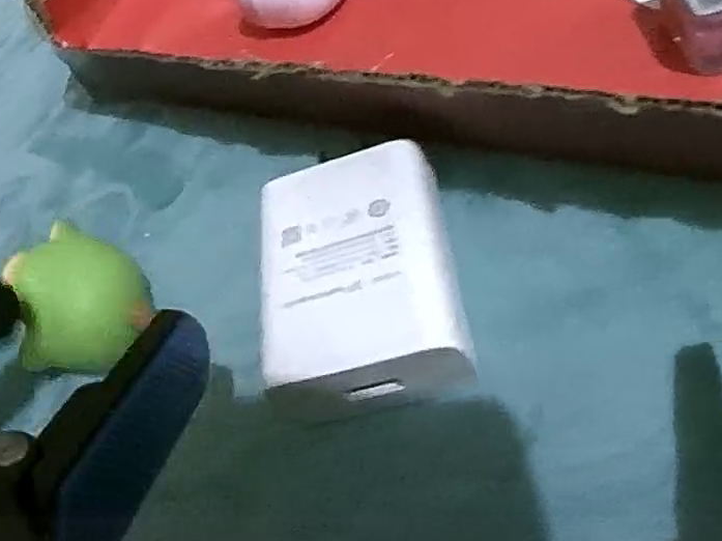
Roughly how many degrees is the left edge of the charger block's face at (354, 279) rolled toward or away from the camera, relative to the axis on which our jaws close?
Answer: away from the camera by 14 degrees
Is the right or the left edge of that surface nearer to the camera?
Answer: the right edge
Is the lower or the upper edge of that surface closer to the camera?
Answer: the lower edge
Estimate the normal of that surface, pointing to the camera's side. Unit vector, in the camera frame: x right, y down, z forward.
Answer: [-0.37, -0.50, -0.78]
